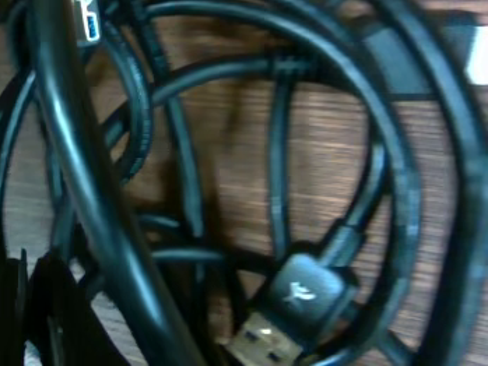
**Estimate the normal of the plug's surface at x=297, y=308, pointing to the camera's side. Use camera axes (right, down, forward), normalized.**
[-0.04, 0.01, -1.00]

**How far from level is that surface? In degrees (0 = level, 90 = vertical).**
11°

